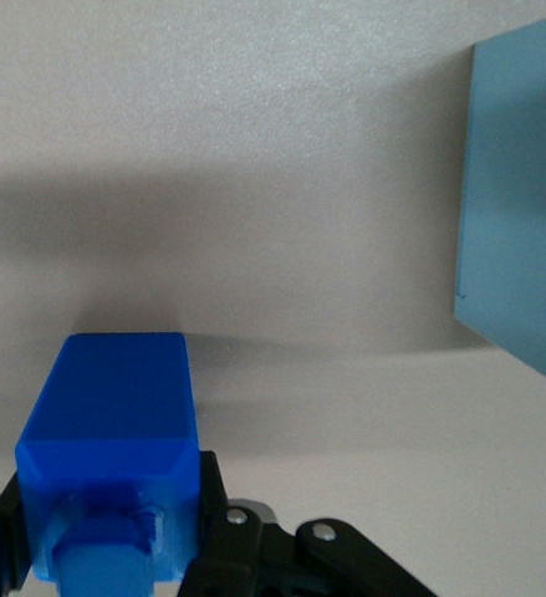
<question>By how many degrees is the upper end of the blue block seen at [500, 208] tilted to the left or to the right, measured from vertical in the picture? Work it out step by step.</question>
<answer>Ends: upper [508, 30]; lower [494, 368]
Result: 2° to the right.</answer>
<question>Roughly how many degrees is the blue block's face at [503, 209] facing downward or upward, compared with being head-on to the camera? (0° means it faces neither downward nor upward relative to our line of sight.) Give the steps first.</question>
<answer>Normal (right, down, forward): x=-0.99, y=0.08, z=-0.15
Result: 4° downward.</answer>
